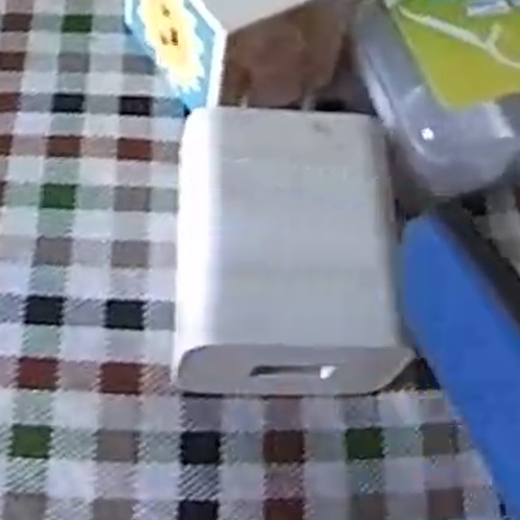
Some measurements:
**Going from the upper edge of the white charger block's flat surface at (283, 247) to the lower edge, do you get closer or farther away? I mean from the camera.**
Closer.

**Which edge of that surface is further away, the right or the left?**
Right.

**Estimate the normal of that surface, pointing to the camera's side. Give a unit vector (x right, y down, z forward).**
(0.14, -0.48, -0.87)

